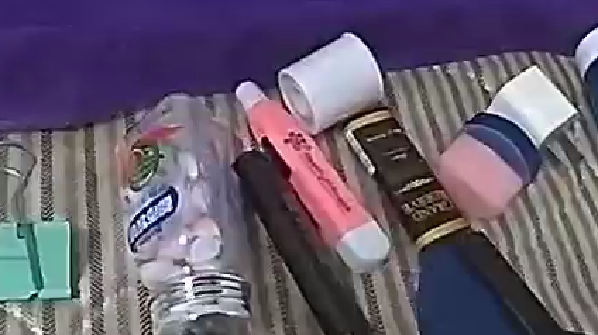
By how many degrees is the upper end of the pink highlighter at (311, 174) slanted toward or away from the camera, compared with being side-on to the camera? 21 degrees away.
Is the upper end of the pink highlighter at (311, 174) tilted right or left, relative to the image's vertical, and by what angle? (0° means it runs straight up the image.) 37 degrees left.
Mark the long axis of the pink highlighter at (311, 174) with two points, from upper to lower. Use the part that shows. (242, 83) and (380, 267)
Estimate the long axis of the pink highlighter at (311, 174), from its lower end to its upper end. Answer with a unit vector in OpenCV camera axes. [-0.56, -0.75, 0.36]
